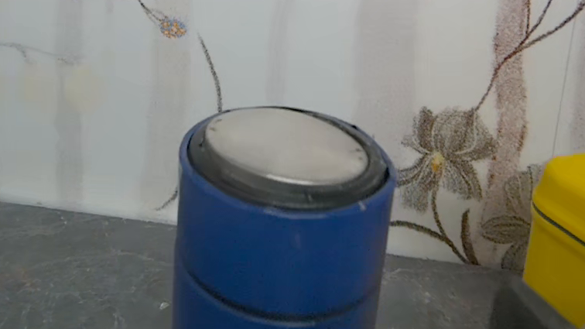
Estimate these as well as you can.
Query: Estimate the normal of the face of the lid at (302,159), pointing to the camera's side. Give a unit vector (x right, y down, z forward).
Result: (0.19, -0.87, -0.46)
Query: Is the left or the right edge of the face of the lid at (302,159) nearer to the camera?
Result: The left edge.
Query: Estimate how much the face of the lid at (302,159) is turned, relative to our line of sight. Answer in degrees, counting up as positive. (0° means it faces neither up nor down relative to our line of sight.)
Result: 63
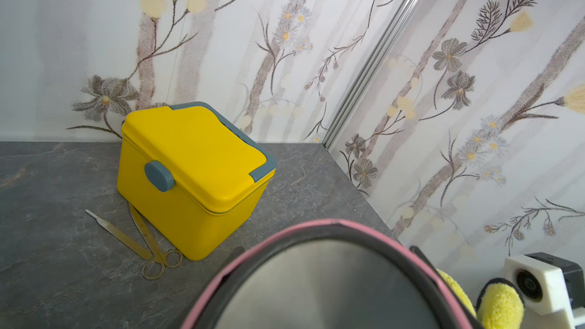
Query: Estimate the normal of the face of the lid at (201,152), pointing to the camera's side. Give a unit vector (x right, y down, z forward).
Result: (0.42, -0.71, -0.57)
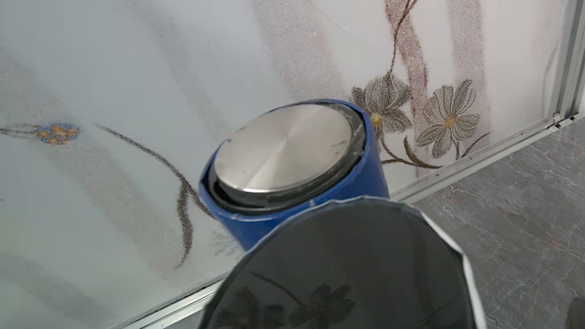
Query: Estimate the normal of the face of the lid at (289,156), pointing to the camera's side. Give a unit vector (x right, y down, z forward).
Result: (-0.31, -0.71, -0.64)
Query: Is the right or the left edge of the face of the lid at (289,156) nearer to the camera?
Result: The right edge.
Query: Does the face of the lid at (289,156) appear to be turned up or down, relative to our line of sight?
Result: Up.
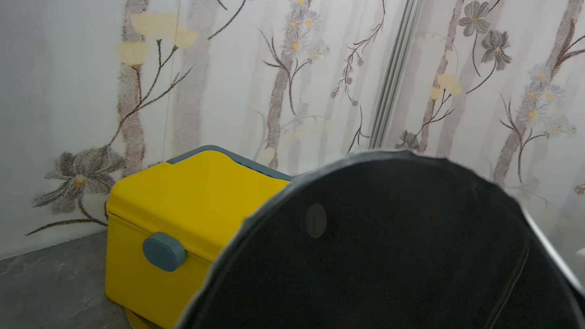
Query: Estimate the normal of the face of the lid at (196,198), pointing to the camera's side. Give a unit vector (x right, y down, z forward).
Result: (0.16, -0.84, -0.53)
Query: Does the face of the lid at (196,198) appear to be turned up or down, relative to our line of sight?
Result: Up.
